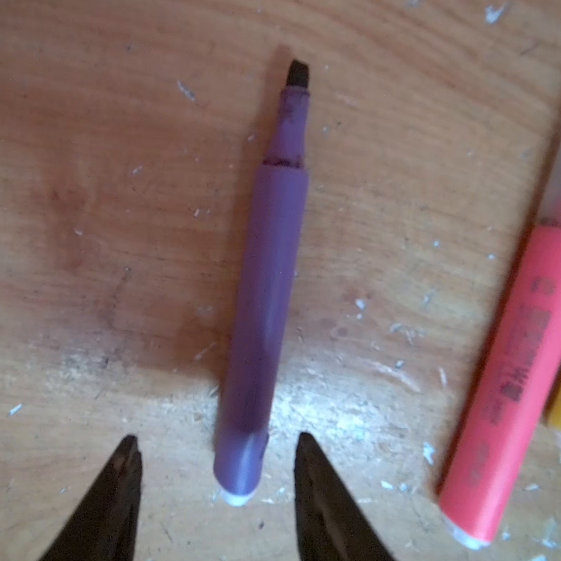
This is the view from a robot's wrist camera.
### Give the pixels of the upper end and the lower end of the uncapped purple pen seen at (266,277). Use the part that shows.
(299,61) and (232,504)

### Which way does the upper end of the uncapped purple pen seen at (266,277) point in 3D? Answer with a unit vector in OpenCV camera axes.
[0.17, -0.96, -0.21]

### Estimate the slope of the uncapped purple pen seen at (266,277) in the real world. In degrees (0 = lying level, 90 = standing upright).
1 degree

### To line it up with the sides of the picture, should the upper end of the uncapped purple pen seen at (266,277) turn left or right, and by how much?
turn it 9 degrees left

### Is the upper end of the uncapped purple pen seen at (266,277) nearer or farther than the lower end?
nearer

